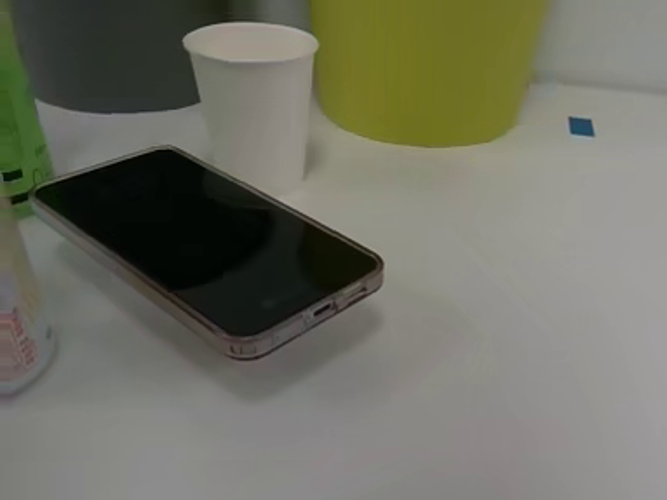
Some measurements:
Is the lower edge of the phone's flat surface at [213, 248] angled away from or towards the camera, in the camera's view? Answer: Towards
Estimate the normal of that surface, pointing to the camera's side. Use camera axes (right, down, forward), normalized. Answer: x=0.00, y=-0.85, z=-0.52
